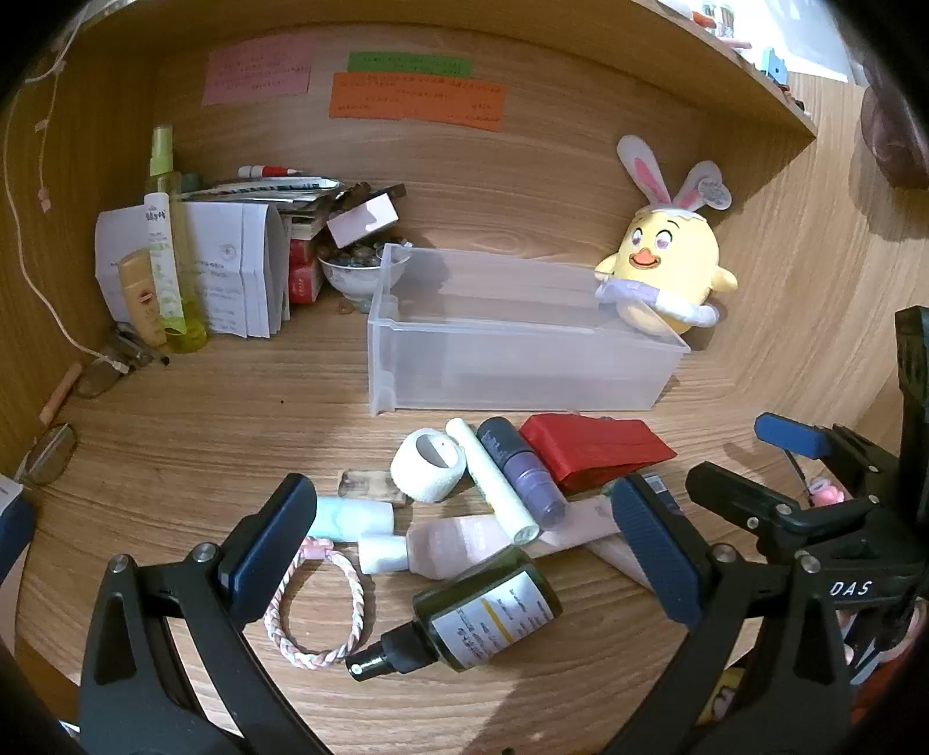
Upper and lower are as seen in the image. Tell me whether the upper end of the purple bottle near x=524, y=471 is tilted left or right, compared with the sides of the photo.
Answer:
left
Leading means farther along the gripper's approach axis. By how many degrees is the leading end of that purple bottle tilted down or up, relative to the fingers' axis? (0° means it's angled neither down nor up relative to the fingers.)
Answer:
12° up
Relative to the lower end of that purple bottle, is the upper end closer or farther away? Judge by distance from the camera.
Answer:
farther away
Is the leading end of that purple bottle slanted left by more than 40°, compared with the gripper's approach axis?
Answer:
no
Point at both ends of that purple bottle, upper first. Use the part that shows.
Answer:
x=487, y=419 and x=561, y=523
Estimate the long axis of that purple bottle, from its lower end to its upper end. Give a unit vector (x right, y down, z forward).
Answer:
(-0.32, -0.44, 0.84)
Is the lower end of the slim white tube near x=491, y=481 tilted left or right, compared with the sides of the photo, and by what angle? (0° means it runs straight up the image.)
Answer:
31° right
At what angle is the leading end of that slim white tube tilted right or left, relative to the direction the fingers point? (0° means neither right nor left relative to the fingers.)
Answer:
18° left
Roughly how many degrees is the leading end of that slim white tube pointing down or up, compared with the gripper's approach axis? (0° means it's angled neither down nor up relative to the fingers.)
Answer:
9° up
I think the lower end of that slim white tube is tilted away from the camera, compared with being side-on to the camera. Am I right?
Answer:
no
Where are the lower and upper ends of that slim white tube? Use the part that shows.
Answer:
x=529, y=543 and x=453, y=418
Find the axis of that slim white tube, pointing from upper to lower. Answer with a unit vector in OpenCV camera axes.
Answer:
(0.32, 0.40, -0.86)
